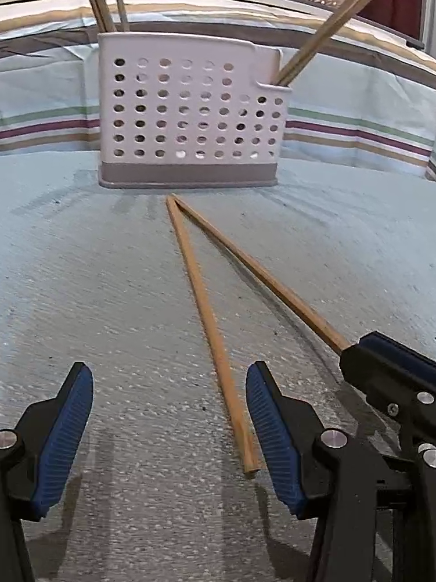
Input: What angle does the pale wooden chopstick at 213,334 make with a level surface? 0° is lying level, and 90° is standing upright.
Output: 1 degree
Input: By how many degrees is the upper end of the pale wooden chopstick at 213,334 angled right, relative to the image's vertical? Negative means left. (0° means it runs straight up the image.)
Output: -17
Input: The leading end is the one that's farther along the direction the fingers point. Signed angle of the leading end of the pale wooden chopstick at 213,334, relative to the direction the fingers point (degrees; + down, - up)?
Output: -23
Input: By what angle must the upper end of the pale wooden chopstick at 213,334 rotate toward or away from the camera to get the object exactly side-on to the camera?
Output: Turn it 51 degrees toward the camera
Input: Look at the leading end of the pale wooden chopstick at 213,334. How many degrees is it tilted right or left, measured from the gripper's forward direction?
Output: 8 degrees left
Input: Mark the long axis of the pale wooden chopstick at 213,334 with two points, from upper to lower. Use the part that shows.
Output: 169,196 and 254,473
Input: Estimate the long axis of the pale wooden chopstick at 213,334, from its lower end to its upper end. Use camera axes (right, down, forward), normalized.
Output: x=-0.24, y=-0.63, z=0.74
